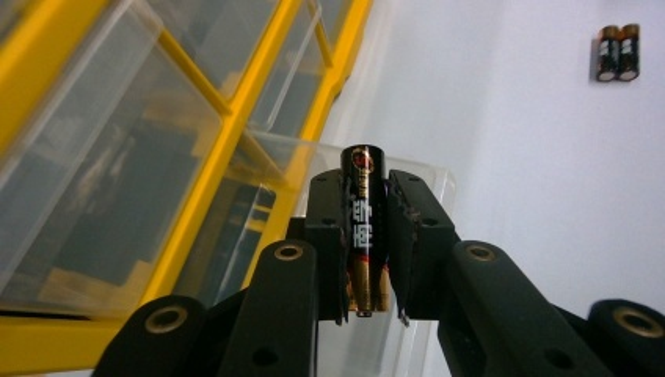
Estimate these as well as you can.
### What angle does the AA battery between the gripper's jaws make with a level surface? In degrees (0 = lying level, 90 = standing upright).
2°

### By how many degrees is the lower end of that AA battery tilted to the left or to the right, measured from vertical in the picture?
right by 2°

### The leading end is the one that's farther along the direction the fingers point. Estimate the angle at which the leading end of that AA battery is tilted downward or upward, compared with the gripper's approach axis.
up by 51°

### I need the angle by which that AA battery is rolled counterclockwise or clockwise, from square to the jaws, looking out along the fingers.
0°

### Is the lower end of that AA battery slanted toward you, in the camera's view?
yes

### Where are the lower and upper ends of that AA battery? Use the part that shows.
(367, 316) and (362, 145)

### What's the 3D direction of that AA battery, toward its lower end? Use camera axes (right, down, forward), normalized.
[0.00, 0.93, -0.37]

